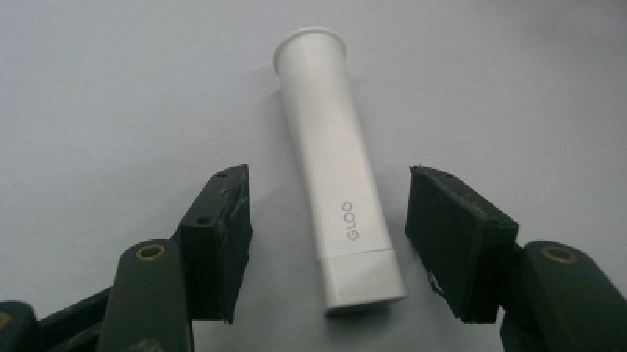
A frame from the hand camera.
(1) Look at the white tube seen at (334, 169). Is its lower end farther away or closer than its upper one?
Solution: closer
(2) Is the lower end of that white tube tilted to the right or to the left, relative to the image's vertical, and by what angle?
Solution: 13 degrees to the right
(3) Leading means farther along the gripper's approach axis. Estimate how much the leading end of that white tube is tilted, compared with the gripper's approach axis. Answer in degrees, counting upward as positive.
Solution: 46
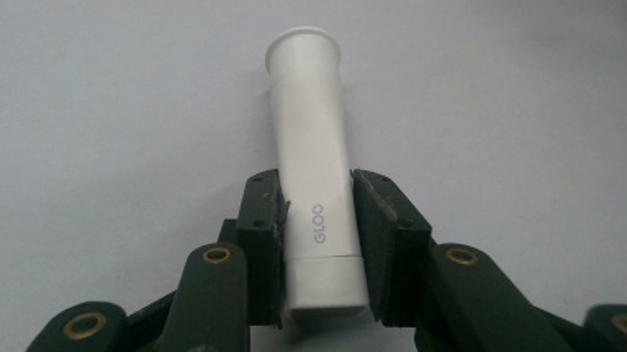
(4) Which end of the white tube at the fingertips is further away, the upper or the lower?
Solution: the upper end
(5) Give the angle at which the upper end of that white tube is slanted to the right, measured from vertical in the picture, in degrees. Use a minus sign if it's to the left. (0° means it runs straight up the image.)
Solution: -6
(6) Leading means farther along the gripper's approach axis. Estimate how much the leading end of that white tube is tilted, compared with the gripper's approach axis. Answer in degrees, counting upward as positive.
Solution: 53
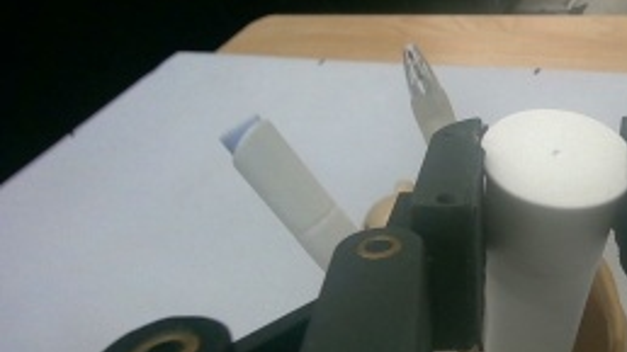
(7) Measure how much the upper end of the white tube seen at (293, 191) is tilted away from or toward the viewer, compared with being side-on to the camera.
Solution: 8 degrees toward the viewer
